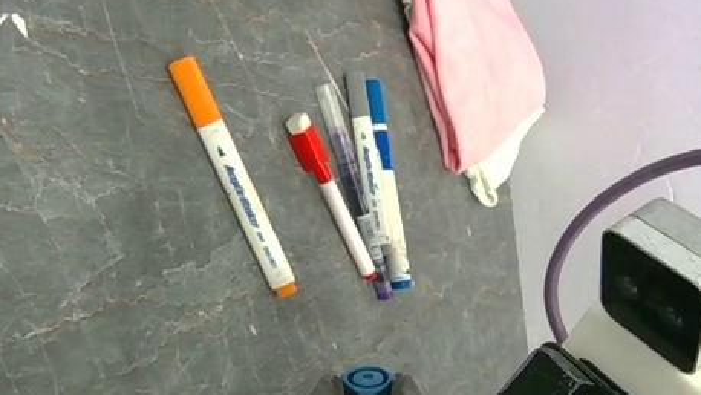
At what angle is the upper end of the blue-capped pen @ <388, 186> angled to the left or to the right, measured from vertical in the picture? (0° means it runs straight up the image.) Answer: Left by 8 degrees
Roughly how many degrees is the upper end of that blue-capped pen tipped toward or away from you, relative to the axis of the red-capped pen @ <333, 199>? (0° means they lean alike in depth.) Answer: Away by 35 degrees
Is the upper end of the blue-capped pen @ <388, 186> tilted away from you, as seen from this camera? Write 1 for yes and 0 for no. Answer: 1
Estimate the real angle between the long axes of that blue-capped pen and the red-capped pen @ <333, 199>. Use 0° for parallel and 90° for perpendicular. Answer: 38 degrees
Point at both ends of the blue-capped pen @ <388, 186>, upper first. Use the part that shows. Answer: <374, 77> and <402, 289>
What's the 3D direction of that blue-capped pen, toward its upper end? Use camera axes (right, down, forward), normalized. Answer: x=-0.13, y=-0.97, z=0.19
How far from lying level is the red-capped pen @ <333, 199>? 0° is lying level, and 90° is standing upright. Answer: 3 degrees
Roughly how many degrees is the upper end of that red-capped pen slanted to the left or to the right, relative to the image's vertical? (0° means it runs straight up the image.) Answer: Left by 25 degrees
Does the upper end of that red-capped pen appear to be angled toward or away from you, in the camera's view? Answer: Toward
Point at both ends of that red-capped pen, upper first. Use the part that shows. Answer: <294, 115> and <371, 280>
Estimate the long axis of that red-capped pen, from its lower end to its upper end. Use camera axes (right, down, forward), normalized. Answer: x=-0.38, y=-0.84, z=-0.40
